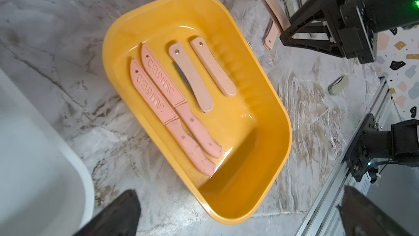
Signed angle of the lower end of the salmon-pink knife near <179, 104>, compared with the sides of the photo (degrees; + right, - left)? 35
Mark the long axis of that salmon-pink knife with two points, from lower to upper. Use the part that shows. <218, 158> and <138, 46>
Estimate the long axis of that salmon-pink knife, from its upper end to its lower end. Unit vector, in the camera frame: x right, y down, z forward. [0.59, 0.78, 0.20]
